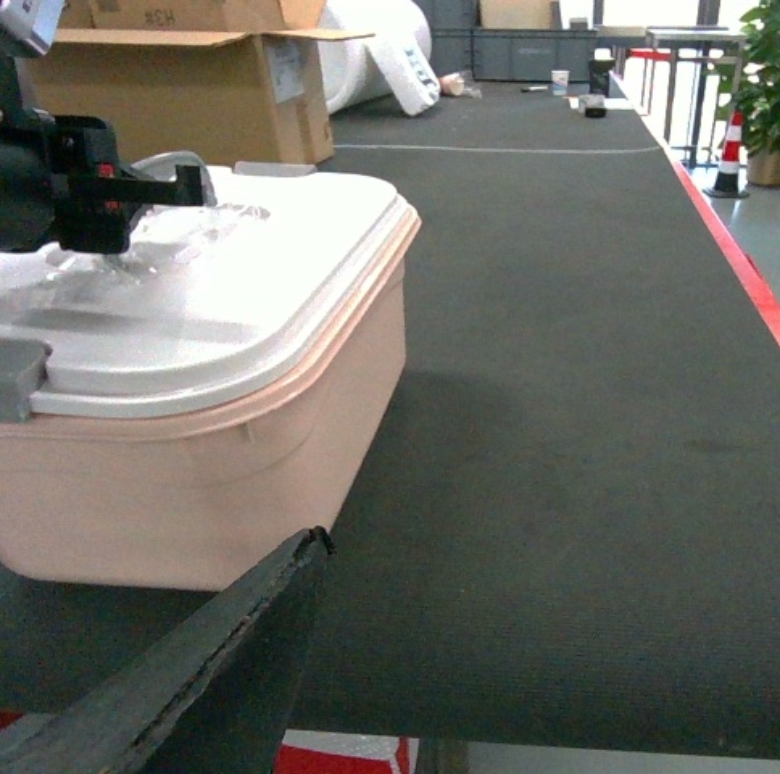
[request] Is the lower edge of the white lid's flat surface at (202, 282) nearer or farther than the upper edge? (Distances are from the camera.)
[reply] nearer
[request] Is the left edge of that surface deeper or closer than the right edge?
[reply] deeper
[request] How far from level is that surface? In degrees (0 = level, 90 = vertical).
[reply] 1 deg
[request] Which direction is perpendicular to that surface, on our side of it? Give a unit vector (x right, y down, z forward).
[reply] [-0.10, -0.85, -0.51]
